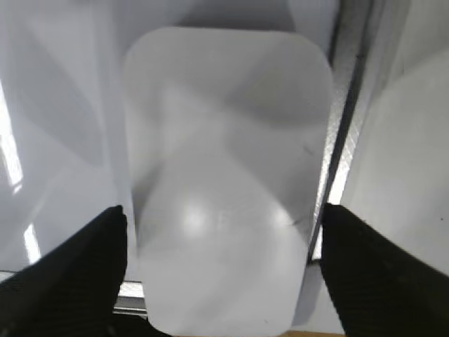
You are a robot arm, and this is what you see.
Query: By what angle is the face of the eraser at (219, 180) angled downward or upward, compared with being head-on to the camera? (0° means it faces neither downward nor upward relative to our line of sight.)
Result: 33° downward
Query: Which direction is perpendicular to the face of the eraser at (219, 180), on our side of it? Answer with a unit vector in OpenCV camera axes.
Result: (-0.01, 0.52, -0.85)
